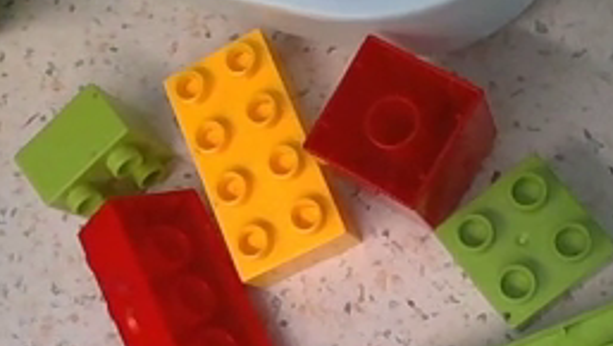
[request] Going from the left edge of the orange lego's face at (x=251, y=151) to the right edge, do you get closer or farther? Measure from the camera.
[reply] closer
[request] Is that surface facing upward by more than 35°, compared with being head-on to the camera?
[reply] no
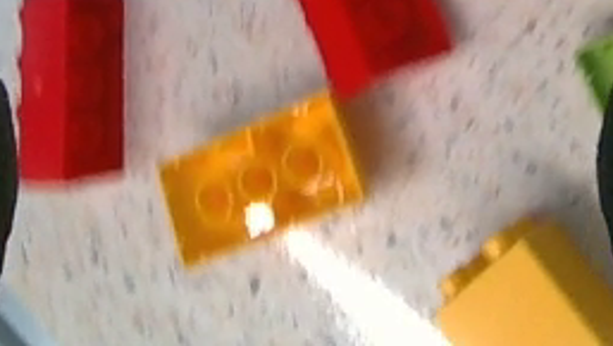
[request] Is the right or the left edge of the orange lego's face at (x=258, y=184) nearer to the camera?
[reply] right
